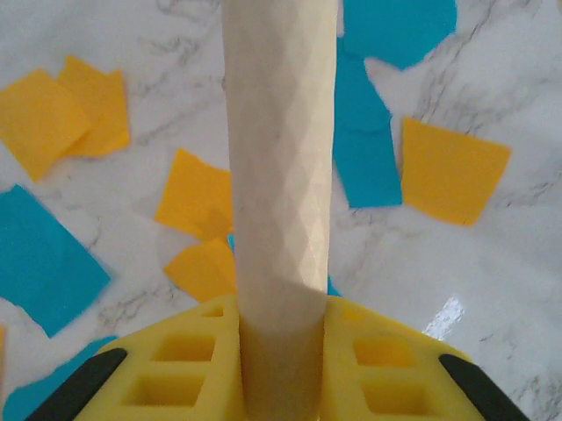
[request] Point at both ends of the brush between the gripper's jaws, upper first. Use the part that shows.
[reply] (x=280, y=0) and (x=280, y=420)
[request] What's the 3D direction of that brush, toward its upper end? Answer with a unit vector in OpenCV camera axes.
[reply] [0.00, -0.98, -0.22]
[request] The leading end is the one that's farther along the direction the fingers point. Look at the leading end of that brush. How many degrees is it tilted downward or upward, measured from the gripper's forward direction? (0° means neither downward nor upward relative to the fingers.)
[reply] Up by 73 deg
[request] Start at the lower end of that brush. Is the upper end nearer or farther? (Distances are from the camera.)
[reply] Nearer
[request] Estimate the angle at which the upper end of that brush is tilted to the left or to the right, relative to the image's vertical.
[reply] 0 deg
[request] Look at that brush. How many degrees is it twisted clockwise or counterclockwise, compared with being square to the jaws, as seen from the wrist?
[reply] 0 deg
